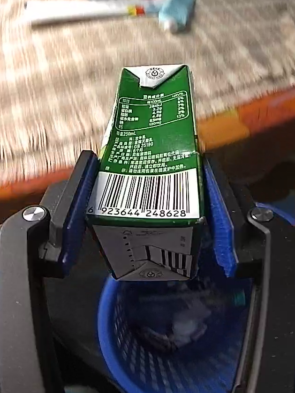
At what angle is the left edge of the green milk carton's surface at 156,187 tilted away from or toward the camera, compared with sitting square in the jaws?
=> 6° away
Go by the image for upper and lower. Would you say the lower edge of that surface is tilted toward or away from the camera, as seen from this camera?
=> toward
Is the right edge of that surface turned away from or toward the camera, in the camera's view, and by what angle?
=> 5° toward
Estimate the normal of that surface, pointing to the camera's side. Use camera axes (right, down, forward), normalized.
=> [-0.09, -0.53, -0.84]
